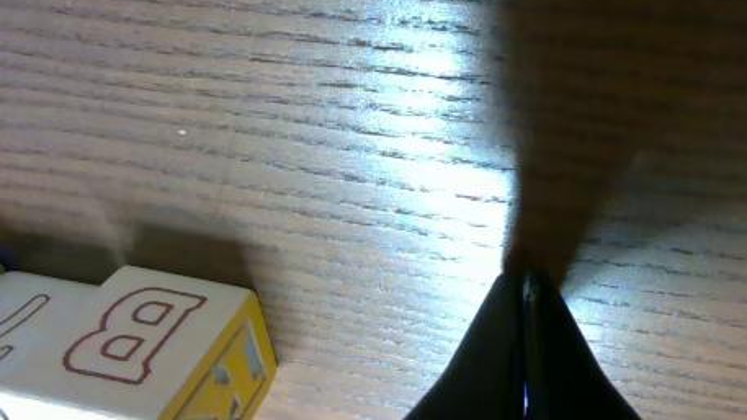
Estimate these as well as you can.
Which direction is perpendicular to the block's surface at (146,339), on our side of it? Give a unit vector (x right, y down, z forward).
[-0.14, -0.72, -0.68]
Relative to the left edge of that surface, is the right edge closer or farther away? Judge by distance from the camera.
Closer
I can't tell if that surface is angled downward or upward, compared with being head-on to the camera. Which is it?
Upward
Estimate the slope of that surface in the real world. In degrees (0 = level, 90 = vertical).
87 deg
